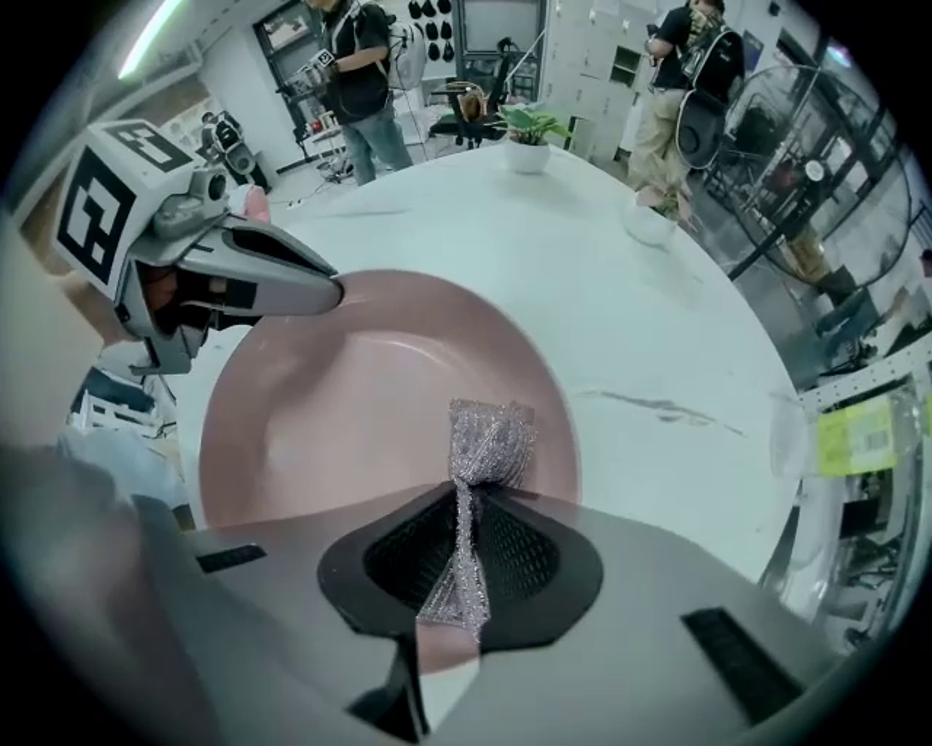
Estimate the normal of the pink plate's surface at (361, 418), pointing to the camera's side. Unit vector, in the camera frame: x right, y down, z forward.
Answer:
[-0.03, -0.28, -0.96]
